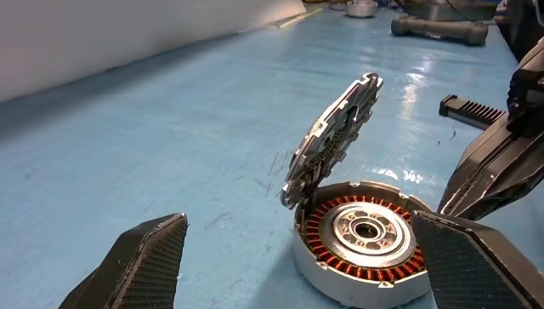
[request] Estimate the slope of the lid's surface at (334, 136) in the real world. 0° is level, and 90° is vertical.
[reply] 76°
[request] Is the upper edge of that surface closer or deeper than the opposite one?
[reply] Closer
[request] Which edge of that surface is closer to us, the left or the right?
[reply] Left
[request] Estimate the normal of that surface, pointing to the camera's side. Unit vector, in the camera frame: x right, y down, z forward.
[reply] (0.68, 0.55, -0.48)
